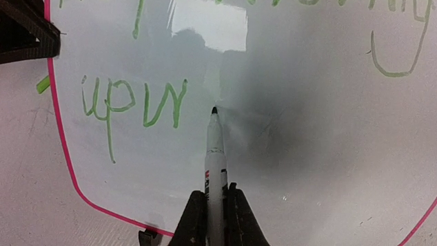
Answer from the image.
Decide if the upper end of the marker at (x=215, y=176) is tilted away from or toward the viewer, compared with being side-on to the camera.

away

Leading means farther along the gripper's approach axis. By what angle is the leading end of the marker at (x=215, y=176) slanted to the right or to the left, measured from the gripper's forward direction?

1° left

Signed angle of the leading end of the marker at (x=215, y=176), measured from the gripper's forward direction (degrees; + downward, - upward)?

-3

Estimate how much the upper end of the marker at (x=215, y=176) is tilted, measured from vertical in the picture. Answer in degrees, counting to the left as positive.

2

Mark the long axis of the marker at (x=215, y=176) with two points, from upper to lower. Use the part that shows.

(x=213, y=107) and (x=218, y=245)

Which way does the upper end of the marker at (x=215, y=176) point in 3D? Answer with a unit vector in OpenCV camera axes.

(-0.04, -0.64, 0.77)

